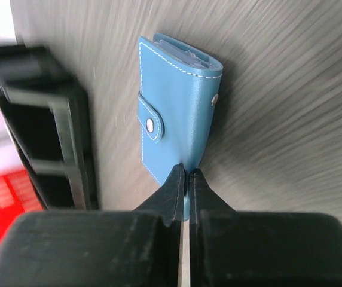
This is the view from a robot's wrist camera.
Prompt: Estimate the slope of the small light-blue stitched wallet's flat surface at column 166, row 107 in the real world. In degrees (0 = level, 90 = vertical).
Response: 8 degrees.

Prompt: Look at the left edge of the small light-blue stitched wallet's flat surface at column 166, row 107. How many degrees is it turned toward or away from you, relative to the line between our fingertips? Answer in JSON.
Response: {"direction": "away", "degrees": 54}

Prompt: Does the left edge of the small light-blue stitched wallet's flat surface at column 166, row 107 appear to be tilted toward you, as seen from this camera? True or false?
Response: False.

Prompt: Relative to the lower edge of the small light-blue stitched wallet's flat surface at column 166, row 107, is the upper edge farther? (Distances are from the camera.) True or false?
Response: False.

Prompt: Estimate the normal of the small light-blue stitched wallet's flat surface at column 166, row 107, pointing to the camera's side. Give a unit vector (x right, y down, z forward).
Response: [-0.85, 0.29, -0.44]

